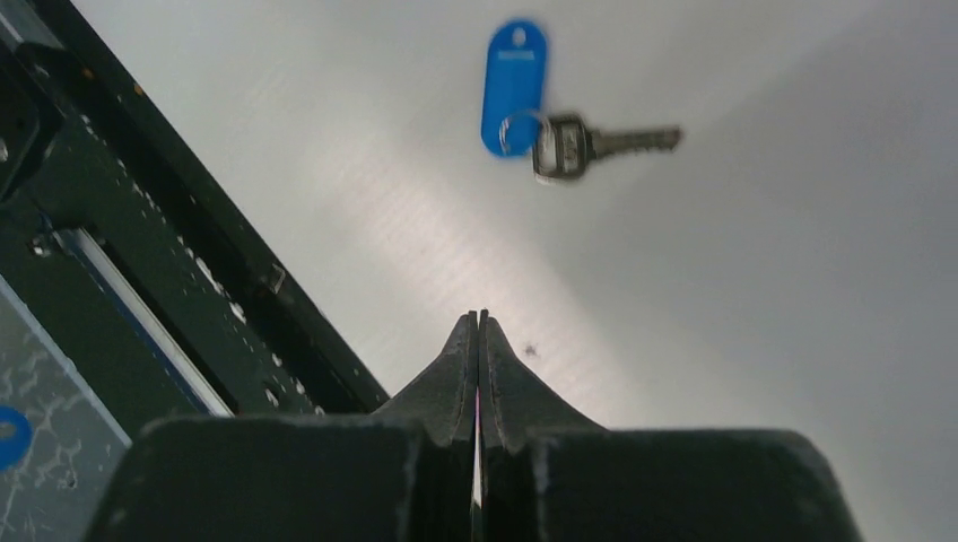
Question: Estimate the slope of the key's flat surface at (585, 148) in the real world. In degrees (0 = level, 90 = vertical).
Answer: 3 degrees.

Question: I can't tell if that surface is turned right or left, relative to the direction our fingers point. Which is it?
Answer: Left.

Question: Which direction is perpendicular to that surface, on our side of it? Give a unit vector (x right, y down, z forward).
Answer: x=-0.29, y=0.23, z=-0.93

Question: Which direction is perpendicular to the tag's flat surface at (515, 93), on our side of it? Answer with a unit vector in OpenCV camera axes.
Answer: x=-0.28, y=0.17, z=-0.95

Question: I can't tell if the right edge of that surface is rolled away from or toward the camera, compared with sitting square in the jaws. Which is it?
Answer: Toward.

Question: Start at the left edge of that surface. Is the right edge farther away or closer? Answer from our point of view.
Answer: Closer.

